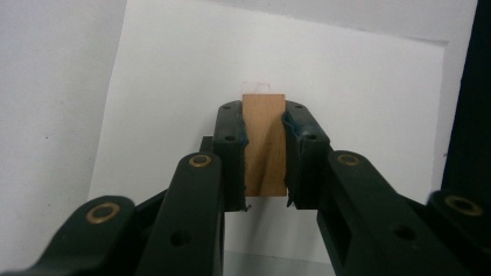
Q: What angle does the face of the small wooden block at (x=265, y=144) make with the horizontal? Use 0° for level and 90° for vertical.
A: 4 deg
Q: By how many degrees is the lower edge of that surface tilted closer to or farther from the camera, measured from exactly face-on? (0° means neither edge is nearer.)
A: 1 deg farther from the camera
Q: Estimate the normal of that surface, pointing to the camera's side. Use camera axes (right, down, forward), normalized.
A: (0.02, 0.00, -1.00)
